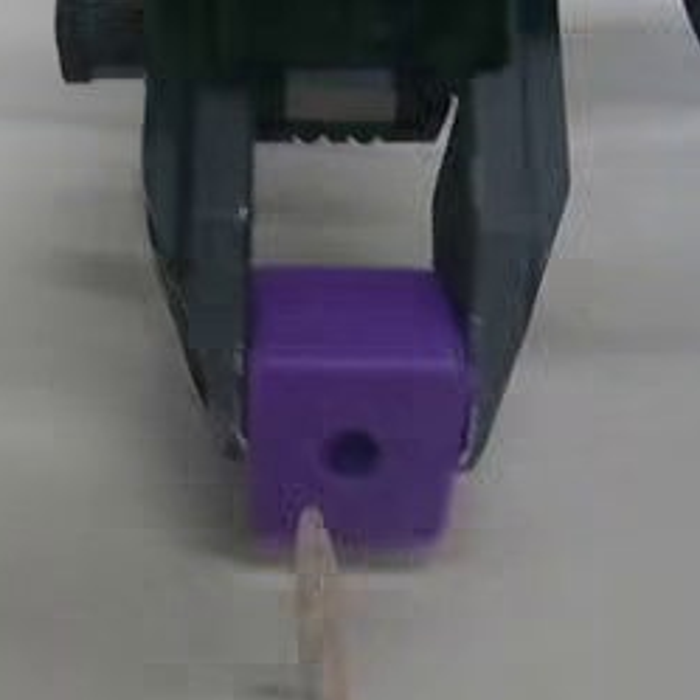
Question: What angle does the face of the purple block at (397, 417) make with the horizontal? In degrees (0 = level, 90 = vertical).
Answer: 85°

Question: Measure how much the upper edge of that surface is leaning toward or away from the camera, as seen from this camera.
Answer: 31° toward

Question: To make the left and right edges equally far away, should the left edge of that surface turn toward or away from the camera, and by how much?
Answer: Turn it 7° away from the camera

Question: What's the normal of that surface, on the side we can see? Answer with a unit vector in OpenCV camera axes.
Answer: [0.07, 0.47, -0.88]

